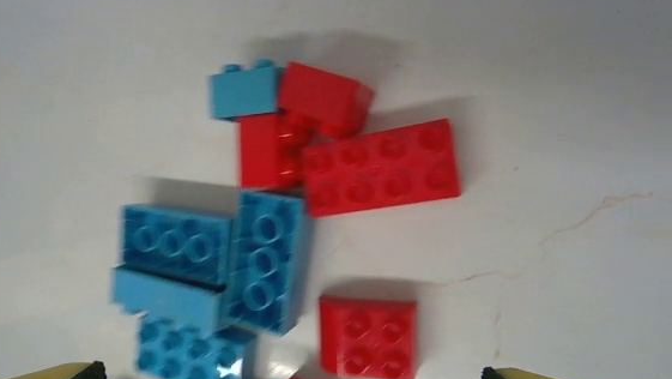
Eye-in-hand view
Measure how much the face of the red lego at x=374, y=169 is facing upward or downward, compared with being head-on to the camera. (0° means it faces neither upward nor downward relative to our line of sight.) Downward by 1°
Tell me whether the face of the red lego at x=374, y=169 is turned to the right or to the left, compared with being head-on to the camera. To the left
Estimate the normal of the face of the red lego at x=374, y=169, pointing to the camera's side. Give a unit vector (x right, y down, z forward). (-0.28, 0.05, -0.96)
